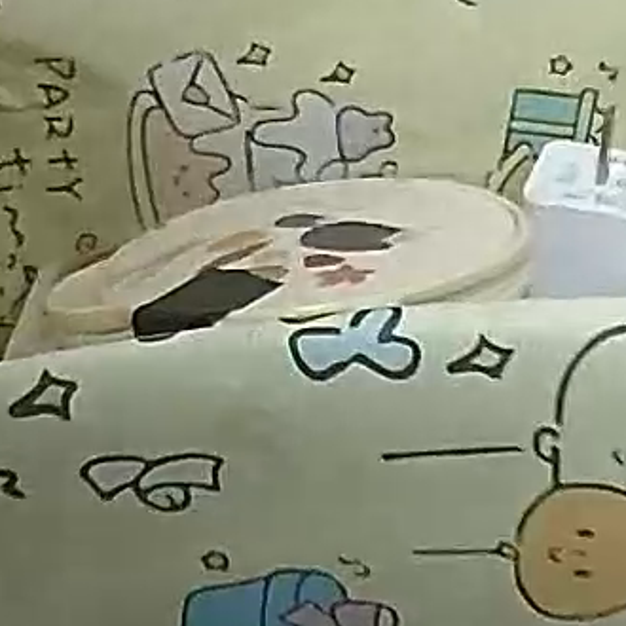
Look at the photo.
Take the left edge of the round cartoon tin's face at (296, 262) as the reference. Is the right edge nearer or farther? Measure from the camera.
Nearer.
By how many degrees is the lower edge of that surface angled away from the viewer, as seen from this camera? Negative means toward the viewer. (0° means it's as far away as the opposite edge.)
-70
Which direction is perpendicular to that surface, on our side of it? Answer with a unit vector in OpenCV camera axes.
(-0.12, -0.92, -0.38)
